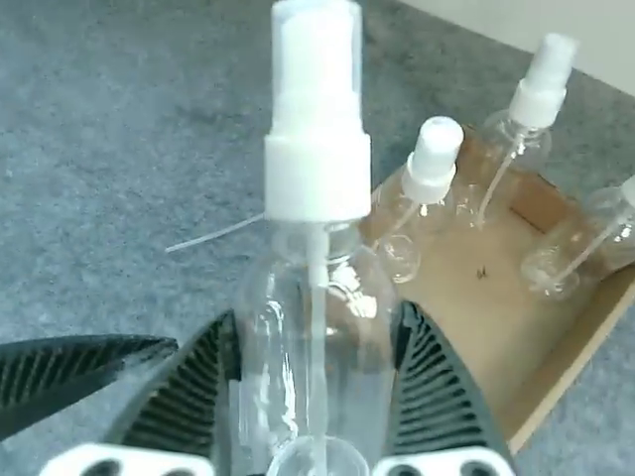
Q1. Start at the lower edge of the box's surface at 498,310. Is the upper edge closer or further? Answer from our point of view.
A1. further

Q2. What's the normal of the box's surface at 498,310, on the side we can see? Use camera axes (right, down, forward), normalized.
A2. (-0.04, -0.42, -0.91)

